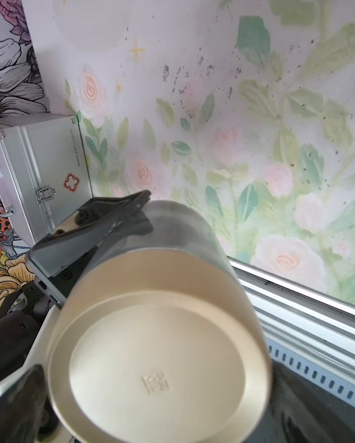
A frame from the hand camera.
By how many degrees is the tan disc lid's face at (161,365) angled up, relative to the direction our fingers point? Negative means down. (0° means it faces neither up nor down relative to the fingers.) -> 9
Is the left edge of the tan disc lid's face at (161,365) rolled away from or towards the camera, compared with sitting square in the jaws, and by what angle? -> 2 deg away.
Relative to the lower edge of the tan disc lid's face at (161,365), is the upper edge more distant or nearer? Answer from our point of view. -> Nearer.
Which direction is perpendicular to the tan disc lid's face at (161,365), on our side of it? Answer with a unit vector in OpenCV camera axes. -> x=0.04, y=0.26, z=-0.96
